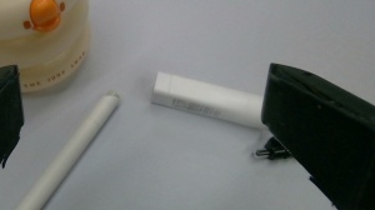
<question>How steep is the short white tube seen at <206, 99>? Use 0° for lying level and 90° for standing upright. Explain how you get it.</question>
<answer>Ends: right <267, 114>; left <153, 85>
Axis, left to right (right, down, forward): x=0.96, y=0.24, z=0.14
Up: x=0.26, y=-0.42, z=-0.87
Result: 2°.</answer>
